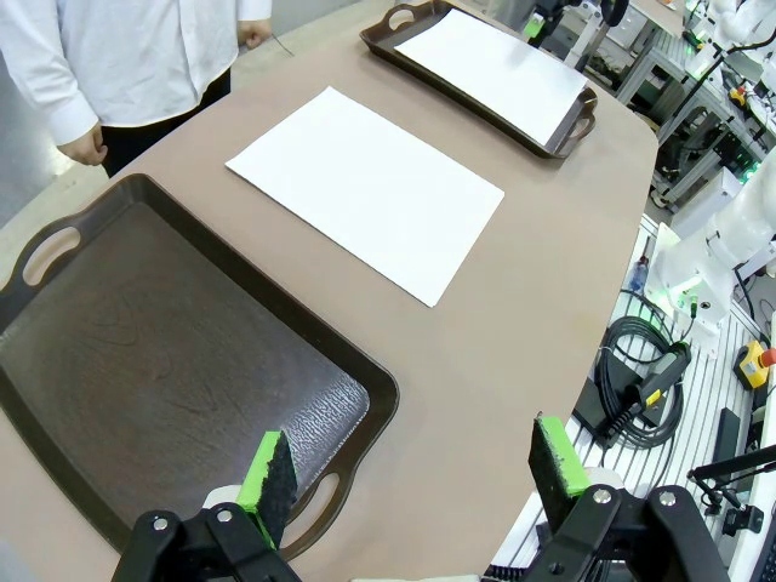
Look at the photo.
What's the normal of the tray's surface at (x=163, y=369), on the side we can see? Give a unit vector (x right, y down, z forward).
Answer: (0.23, -0.43, -0.87)
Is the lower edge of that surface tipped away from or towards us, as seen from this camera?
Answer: Towards
